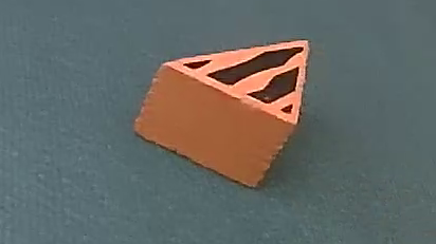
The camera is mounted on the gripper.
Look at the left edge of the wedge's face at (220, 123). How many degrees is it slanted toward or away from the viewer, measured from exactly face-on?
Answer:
15° away from the viewer
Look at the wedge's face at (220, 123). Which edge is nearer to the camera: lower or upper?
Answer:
the upper edge
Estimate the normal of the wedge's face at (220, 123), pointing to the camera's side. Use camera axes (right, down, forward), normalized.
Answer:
(-0.20, 0.64, -0.75)
